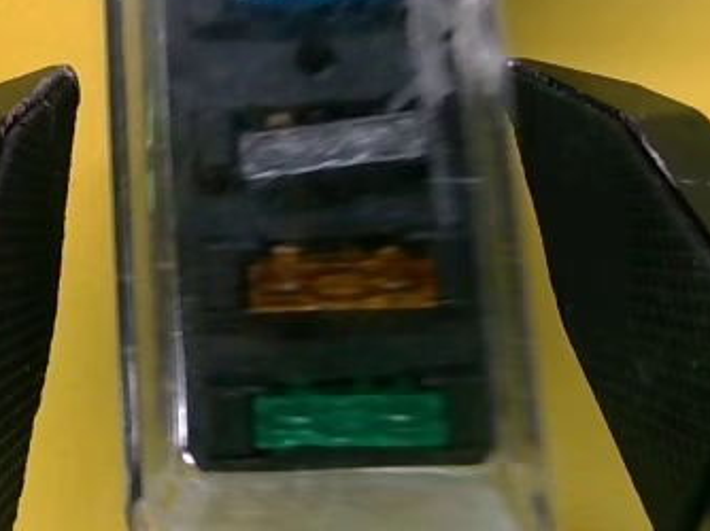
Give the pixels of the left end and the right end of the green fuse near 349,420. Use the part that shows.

254,421 and 447,419

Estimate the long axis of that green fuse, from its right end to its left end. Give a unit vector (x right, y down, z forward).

[-1.00, 0.04, -0.07]

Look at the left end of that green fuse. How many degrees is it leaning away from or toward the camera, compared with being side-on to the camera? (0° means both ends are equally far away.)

3° toward the camera

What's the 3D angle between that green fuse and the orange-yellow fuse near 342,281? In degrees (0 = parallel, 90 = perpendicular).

2°

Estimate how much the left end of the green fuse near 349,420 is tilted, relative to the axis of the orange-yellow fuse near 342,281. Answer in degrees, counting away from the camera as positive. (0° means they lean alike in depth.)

-2

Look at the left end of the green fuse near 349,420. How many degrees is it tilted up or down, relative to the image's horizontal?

1° down

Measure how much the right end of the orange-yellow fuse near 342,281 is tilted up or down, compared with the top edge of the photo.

2° up

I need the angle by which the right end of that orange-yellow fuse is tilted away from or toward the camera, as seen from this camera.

1° away from the camera

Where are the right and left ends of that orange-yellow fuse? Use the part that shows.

437,278 and 249,284

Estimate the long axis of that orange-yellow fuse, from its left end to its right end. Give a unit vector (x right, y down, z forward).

[1.00, -0.05, 0.04]

